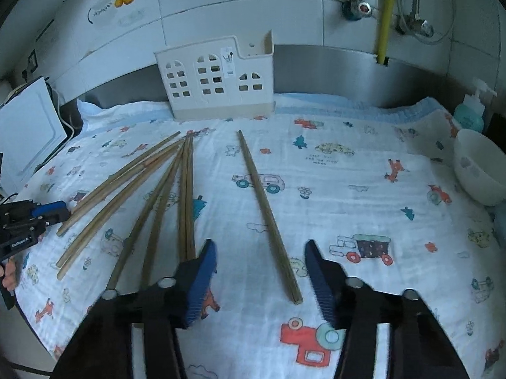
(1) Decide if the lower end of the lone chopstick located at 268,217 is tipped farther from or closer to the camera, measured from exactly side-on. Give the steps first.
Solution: Ends: lower 296,305; upper 239,130
Axis, upper to lower (right, down, forward): [0.21, 0.69, -0.69]
Result: Closer
